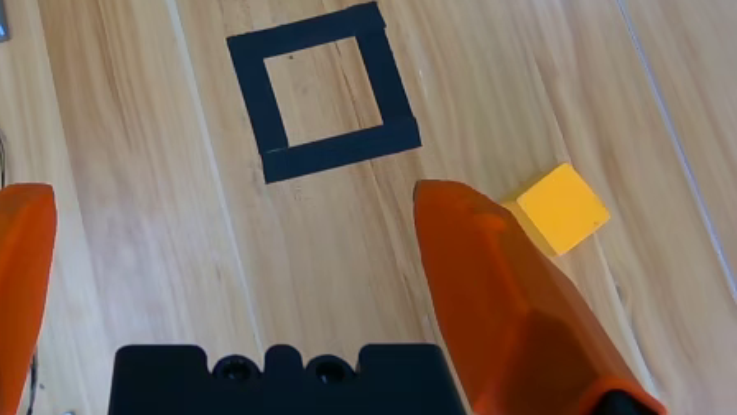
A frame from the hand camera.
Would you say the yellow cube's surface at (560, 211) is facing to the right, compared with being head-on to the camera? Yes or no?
Yes.
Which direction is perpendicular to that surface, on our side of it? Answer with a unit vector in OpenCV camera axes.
(0.16, -0.12, -0.98)
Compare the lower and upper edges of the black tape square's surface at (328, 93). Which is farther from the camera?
The upper edge.
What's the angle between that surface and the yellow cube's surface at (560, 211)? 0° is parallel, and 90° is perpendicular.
1 degree.
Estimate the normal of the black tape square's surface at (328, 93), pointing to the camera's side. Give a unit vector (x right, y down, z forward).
(0.19, -0.13, -0.97)
